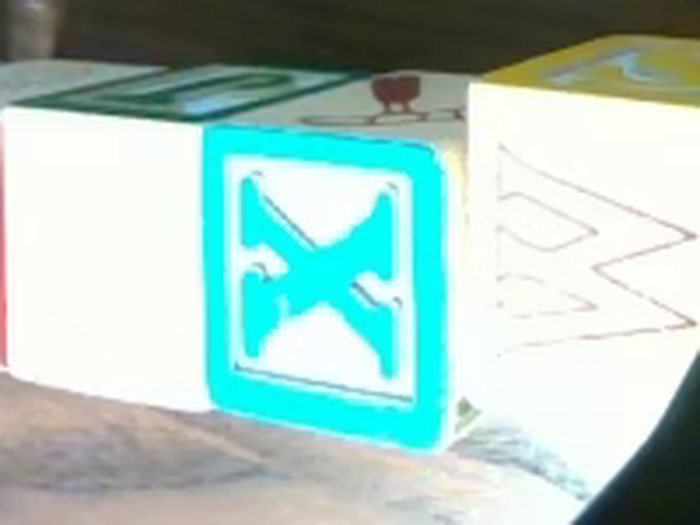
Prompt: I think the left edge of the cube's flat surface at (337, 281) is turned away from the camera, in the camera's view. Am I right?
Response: yes

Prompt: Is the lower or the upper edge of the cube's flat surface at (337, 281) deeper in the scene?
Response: the lower edge

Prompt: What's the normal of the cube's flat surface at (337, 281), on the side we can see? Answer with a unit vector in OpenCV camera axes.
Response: x=-0.64, y=0.29, z=-0.71

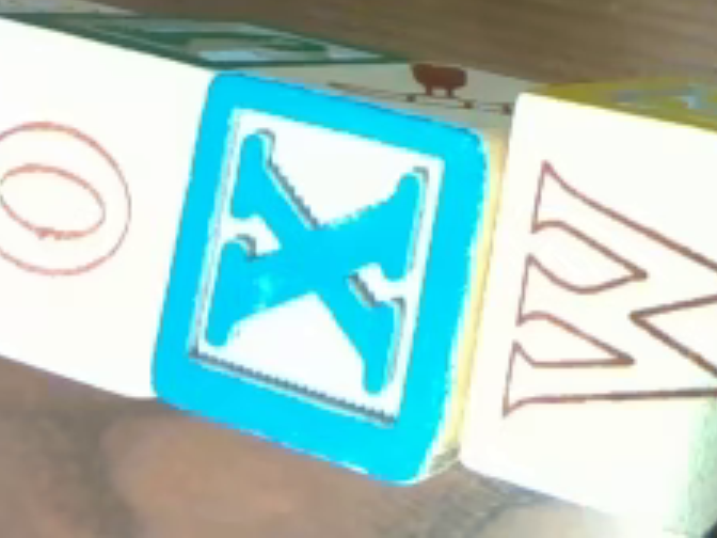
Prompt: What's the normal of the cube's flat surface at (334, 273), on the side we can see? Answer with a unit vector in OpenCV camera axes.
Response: x=-0.63, y=0.15, z=-0.76

